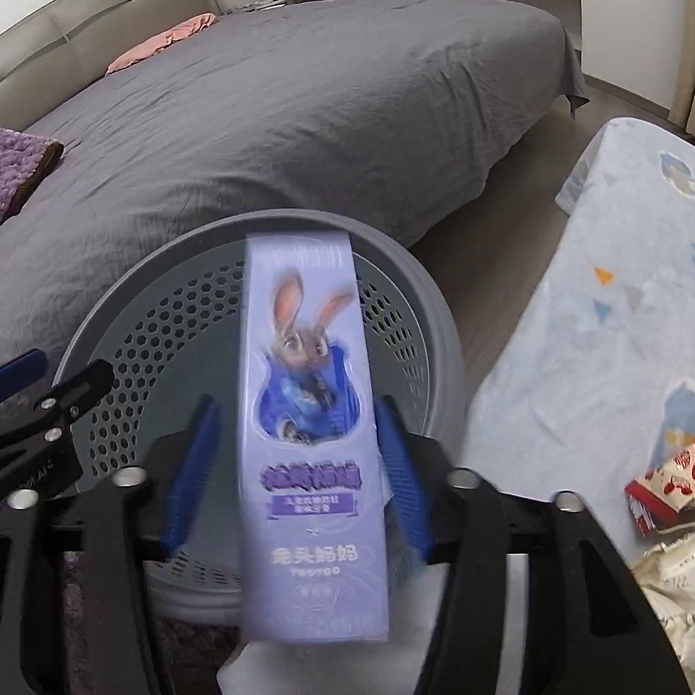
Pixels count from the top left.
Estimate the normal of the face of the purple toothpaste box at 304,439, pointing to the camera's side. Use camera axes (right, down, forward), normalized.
[0.04, -0.50, -0.87]
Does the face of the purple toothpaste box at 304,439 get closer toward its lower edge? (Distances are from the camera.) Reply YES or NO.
YES
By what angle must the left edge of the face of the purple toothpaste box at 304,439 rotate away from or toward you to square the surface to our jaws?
Turn it toward me by 5 degrees.
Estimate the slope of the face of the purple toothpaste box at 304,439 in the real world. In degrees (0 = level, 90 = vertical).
9 degrees.
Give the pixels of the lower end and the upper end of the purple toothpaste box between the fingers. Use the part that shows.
319,645 and 295,234
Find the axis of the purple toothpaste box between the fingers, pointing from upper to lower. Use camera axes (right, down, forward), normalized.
[0.12, 0.86, -0.49]
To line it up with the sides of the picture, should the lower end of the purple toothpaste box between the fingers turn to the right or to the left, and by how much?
Turn it left by 3 degrees.
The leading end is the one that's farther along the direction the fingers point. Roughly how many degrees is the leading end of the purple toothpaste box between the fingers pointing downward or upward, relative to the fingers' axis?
Up by 41 degrees.
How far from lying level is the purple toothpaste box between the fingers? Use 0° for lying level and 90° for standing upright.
0 degrees.
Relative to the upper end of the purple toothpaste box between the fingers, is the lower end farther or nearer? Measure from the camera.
Nearer.
